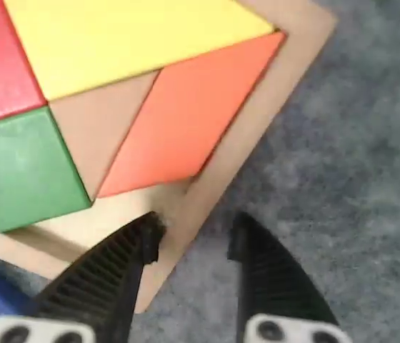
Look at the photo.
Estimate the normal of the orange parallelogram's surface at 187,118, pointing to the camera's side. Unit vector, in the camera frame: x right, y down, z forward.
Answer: [0.07, 0.38, -0.92]
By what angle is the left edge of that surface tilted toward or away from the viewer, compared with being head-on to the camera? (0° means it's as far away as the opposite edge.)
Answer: 2 deg toward the viewer.
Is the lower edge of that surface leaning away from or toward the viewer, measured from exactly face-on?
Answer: Away from the viewer.
